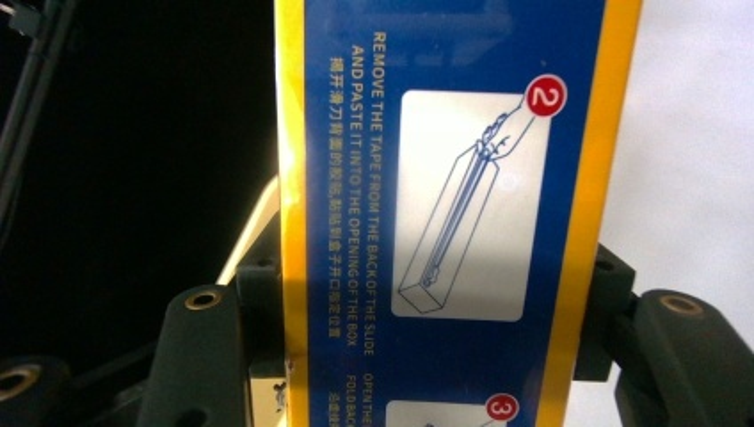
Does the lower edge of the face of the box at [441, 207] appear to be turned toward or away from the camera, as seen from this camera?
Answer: Away
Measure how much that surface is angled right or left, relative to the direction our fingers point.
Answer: 3 degrees left
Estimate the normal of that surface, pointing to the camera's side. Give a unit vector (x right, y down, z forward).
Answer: [-0.04, 0.23, -0.97]
